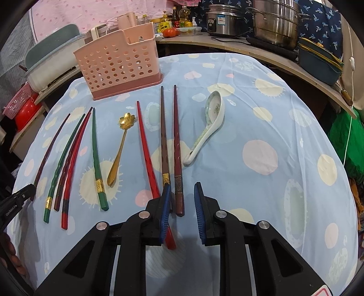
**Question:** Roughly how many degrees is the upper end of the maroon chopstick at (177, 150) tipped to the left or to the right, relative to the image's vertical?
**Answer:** 2° left

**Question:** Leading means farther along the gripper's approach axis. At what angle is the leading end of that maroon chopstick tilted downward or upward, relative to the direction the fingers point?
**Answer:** 38° up

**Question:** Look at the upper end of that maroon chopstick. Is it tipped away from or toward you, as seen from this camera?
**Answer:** Away

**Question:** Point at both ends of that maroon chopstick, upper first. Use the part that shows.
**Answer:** (174, 85) and (180, 216)

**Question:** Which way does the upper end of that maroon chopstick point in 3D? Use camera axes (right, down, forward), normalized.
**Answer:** (-0.05, -0.77, 0.64)

